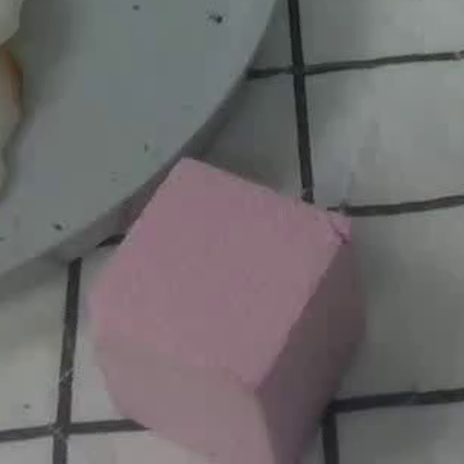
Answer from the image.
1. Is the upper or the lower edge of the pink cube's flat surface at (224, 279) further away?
upper
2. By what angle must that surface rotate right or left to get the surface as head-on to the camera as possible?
turn it 12 degrees right
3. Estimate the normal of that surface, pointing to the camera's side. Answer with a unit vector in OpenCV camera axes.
x=-0.17, y=-0.52, z=-0.83
